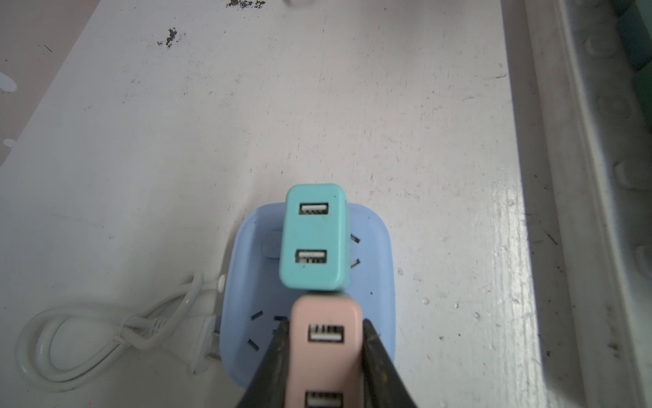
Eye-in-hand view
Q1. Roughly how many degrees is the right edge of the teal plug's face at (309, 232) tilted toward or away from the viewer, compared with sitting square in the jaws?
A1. toward the viewer by 2 degrees

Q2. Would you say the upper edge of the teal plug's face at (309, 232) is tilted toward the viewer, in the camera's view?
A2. nope

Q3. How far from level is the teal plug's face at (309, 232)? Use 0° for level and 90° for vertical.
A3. 6 degrees

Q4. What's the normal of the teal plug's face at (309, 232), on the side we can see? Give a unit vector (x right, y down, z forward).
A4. x=-0.02, y=-0.32, z=-0.95

